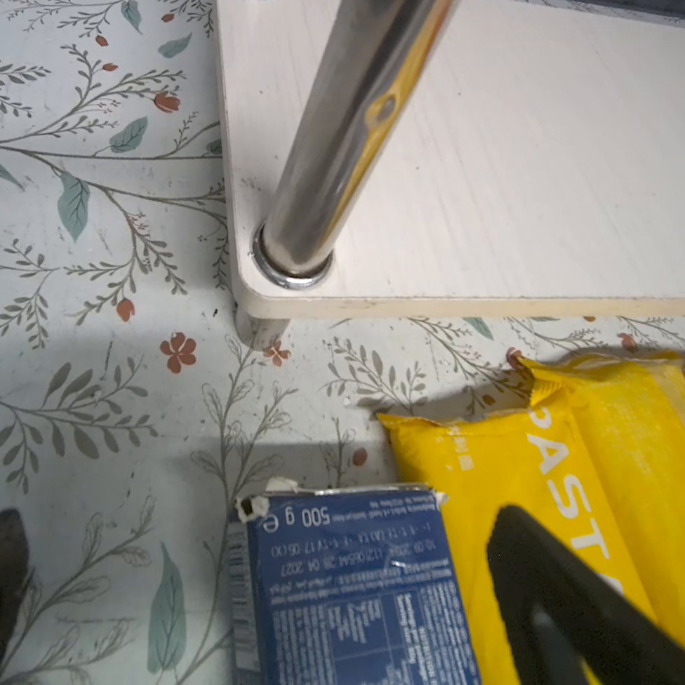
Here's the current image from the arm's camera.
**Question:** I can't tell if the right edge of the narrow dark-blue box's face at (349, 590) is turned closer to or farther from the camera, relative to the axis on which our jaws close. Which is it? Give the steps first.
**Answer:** Normal (right, down, forward): [0.33, -0.36, -0.87]
Line between the fingertips: [0.98, -0.02, 0.17]
Result: farther from the camera

